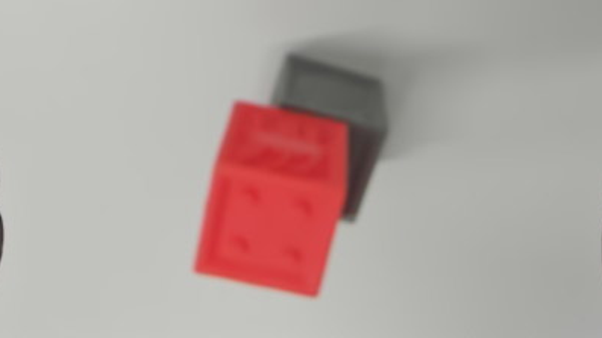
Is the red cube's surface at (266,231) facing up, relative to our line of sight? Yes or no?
no
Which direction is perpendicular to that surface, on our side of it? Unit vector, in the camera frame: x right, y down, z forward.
[-0.07, 0.49, -0.87]
